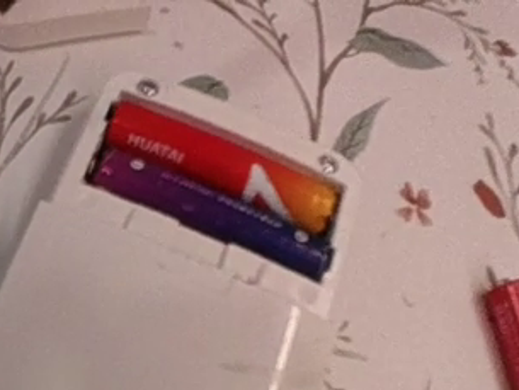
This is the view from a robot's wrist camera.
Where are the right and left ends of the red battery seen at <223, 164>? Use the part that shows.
<334, 216> and <110, 120>
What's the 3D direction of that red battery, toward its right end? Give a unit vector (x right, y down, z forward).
[0.91, 0.39, 0.13]
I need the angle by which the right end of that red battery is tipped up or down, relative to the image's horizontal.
Down by 23°.
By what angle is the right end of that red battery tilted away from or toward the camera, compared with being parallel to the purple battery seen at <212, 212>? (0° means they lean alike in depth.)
Toward the camera by 2°.
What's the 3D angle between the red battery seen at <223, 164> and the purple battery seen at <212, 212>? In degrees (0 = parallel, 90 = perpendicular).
2°.
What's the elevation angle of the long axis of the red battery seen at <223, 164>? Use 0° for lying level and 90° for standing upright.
0°.
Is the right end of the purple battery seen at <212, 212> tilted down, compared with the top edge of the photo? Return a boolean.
True
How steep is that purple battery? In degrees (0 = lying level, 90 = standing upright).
1°.
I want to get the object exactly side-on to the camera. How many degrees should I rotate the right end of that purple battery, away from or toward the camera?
Turn it toward the camera by 6°.
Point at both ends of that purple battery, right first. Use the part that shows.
<329, 266> and <93, 165>
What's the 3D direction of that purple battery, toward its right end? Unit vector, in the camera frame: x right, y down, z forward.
[0.91, 0.39, 0.16]
